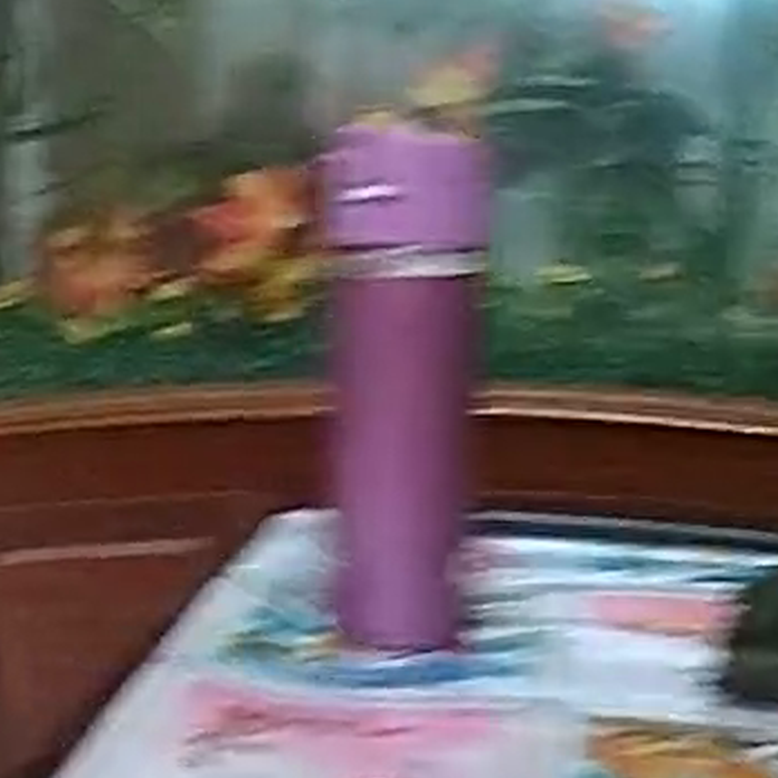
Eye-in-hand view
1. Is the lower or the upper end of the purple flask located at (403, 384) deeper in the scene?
The lower end.
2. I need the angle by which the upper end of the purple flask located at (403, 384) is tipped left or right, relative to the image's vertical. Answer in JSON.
{"direction": "right", "degrees": 2}
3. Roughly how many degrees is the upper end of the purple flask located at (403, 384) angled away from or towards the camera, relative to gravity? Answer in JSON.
{"direction": "towards", "degrees": 1}
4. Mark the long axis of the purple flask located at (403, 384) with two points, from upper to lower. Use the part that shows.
(414, 121) and (398, 652)
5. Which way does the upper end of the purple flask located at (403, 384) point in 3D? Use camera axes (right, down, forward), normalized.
x=0.00, y=-0.99, z=-0.16
